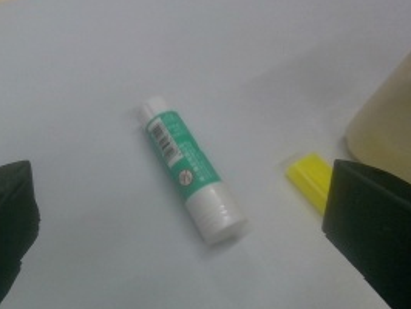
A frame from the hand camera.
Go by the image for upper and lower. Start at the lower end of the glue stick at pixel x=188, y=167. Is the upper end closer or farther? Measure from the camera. farther
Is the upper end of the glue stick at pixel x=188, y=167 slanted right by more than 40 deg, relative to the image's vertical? no
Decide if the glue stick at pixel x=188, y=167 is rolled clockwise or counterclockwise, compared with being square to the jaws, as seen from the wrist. counterclockwise
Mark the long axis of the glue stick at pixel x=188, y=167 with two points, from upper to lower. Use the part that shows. x=148, y=99 and x=229, y=237
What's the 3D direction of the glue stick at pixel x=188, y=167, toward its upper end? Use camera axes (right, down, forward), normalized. [-0.49, -0.78, 0.38]
